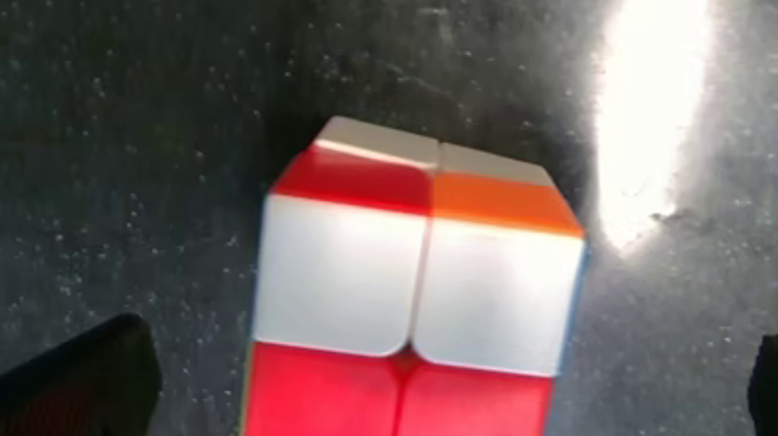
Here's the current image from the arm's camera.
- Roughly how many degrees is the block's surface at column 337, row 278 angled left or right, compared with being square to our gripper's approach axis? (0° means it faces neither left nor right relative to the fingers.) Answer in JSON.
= {"direction": "right", "degrees": 5}
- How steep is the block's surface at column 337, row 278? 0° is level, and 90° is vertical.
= 2°
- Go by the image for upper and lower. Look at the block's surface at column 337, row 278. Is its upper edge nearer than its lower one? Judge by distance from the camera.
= yes
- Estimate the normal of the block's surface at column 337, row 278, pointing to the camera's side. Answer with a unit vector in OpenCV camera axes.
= x=-0.04, y=0.29, z=-0.96
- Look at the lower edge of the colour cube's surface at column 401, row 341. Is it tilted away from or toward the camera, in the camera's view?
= away
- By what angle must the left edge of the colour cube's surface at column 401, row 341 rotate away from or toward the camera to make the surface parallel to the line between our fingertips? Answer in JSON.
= {"turn": "away", "degrees": 5}
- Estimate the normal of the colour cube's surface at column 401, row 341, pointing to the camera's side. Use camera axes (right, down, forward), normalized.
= x=-0.04, y=0.29, z=-0.96
